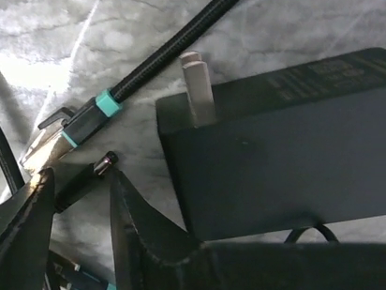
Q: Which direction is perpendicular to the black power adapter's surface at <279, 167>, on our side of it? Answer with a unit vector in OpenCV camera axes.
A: x=0.13, y=0.43, z=-0.89
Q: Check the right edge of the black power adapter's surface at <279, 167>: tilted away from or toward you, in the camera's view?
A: away
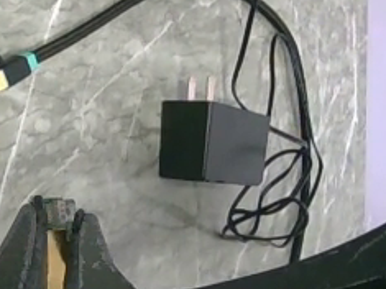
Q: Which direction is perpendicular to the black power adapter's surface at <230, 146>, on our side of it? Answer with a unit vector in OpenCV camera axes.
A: x=0.84, y=0.08, z=-0.54
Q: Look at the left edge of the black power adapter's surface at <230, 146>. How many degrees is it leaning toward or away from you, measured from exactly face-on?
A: toward by 60°
